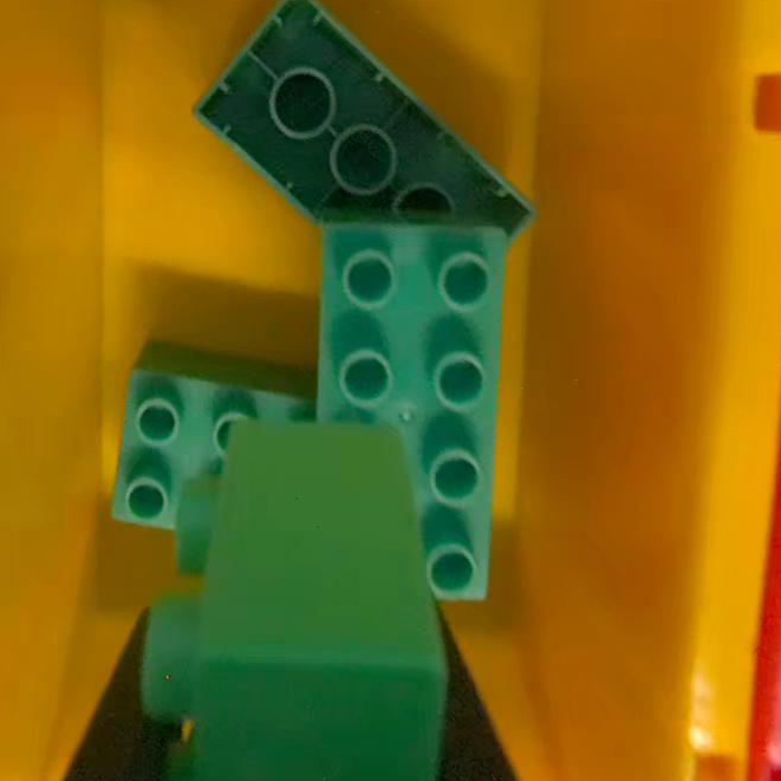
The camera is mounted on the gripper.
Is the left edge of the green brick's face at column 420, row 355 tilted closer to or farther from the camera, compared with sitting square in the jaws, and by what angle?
Farther from the camera by 7°

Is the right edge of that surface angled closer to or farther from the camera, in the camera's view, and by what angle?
Farther from the camera by 4°

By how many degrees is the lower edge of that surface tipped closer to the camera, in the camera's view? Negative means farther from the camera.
-19

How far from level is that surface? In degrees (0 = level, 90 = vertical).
4°

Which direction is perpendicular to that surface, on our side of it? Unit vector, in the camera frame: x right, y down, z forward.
[0.03, 0.37, -0.93]

